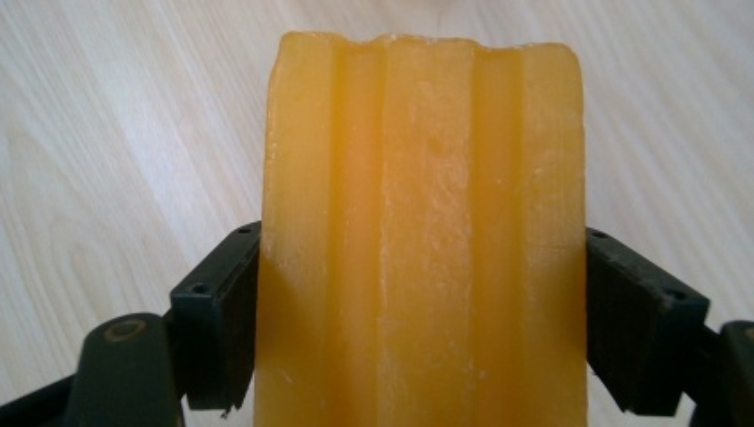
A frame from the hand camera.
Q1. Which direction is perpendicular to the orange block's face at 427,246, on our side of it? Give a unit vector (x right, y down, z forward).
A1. x=0.01, y=-0.07, z=-1.00

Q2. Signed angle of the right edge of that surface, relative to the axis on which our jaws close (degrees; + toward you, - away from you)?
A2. 0

